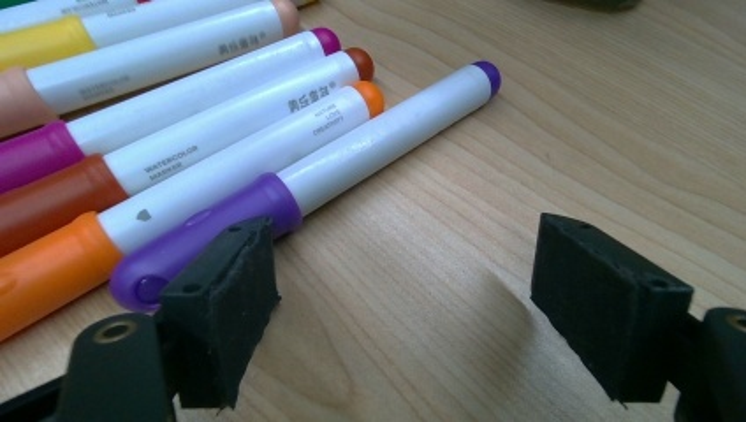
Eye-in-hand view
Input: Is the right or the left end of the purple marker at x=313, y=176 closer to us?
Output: the left end
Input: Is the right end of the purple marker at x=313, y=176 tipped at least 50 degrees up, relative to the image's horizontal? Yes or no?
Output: no
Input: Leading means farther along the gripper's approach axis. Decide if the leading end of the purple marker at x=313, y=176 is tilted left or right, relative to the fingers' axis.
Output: right
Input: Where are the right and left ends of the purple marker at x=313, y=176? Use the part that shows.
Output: x=501, y=77 and x=106, y=286
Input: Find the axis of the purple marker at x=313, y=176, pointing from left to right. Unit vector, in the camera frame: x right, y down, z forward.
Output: [0.79, -0.48, 0.38]
